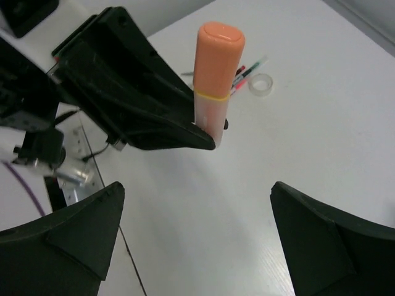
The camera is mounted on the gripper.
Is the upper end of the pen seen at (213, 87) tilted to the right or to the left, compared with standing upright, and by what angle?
9° right
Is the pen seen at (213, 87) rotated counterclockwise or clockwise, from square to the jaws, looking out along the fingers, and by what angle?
0°
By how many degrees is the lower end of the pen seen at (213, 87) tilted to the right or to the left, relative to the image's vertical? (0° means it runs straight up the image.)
3° left
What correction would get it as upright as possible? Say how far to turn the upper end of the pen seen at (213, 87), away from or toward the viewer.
turn it 3° toward the viewer
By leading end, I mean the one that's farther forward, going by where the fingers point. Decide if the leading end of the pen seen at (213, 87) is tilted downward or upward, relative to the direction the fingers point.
down
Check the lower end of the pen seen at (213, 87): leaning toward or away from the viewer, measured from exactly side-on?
away
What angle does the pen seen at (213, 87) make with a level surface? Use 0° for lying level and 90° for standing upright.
80°
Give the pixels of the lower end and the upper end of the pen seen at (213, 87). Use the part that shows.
(210, 145) and (217, 22)
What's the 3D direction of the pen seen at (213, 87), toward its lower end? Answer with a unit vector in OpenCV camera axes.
[0.02, 0.45, 0.89]
